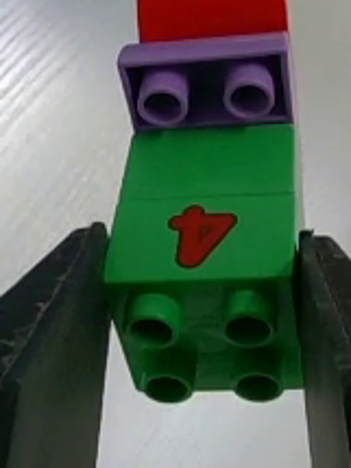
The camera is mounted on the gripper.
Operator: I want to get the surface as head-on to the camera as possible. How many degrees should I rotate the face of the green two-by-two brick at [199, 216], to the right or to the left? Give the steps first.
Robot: Normal (right, down, forward): (-0.14, -0.69, -0.71)
Result: Turn it right by 10 deg.
